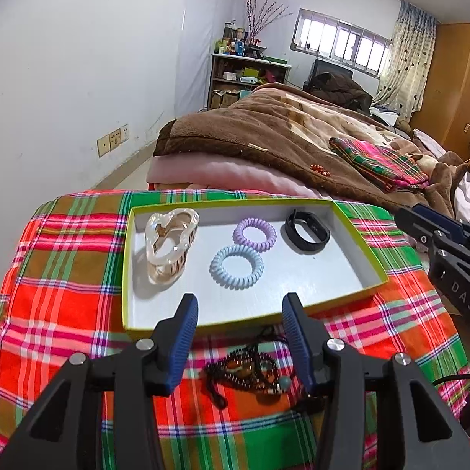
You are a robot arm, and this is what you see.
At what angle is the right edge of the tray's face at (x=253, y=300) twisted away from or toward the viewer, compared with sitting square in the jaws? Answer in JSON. {"direction": "away", "degrees": 8}
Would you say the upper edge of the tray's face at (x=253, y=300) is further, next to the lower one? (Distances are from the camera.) Yes
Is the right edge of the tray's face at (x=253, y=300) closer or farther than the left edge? Farther
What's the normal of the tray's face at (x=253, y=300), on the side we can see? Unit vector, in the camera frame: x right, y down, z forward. [0.14, -0.70, -0.70]
